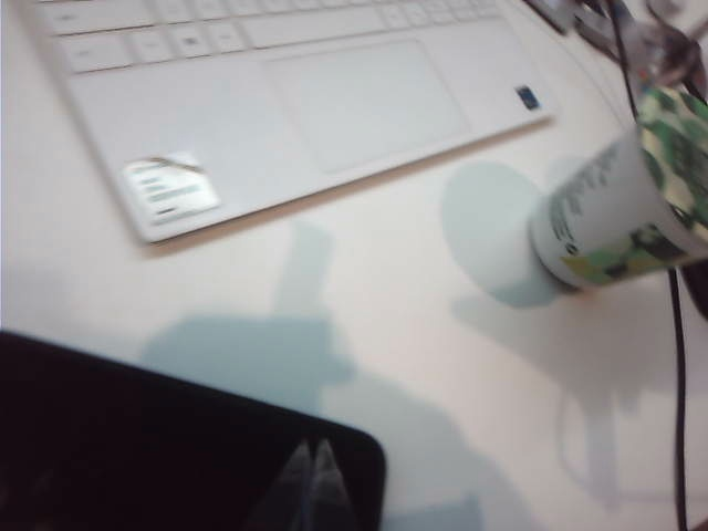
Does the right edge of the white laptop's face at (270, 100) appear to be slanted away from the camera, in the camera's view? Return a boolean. true
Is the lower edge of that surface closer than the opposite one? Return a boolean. true
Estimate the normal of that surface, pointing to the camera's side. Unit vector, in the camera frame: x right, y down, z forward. (0.40, -0.34, -0.85)
